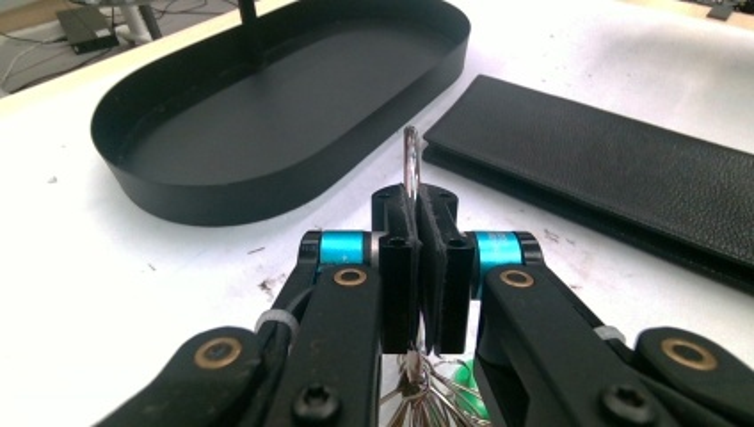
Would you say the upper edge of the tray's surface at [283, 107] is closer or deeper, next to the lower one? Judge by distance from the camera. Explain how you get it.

Normal (right, down, forward): x=0.02, y=-0.66, z=-0.75
Result: Deeper.

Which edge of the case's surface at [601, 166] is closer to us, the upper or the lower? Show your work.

Normal (right, down, forward): x=0.00, y=-0.66, z=-0.75
Result: Lower.

